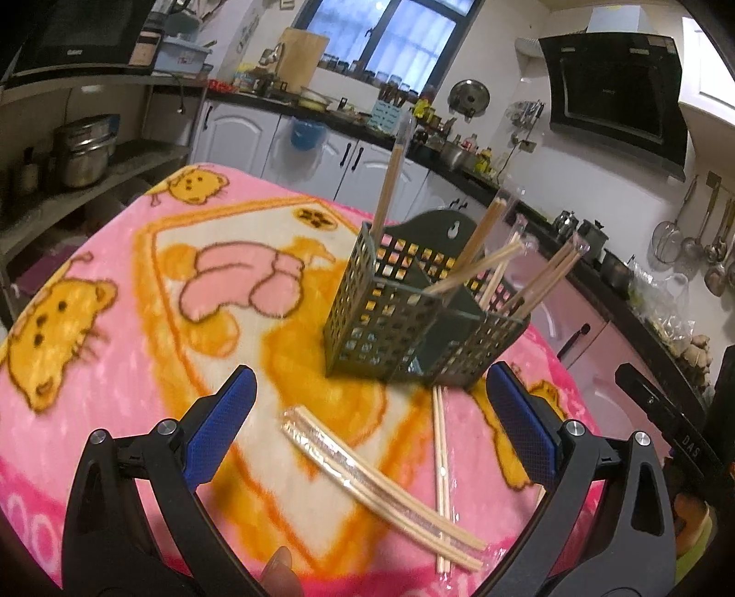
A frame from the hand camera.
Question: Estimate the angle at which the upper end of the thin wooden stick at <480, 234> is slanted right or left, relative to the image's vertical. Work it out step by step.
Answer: Ends: upper <501, 198>; lower <457, 270>
Result: Right by 31°.

